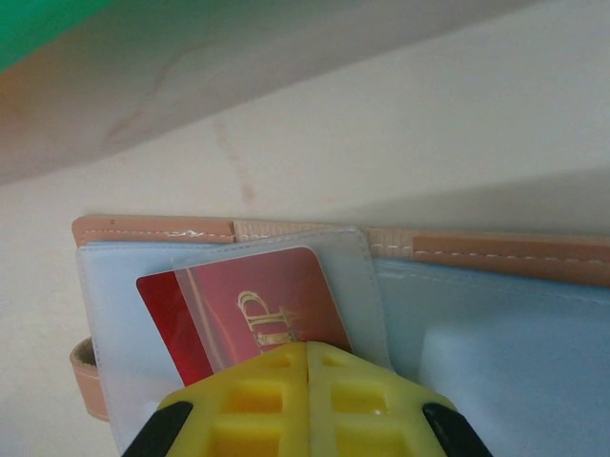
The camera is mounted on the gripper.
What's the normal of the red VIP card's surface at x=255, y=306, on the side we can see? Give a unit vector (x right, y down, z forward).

[-0.35, 0.28, -0.89]

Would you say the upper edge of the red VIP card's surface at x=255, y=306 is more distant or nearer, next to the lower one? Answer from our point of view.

nearer

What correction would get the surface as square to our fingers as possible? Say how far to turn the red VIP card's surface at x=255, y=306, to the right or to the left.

turn it 20 degrees right

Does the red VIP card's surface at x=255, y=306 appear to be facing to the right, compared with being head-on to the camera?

no

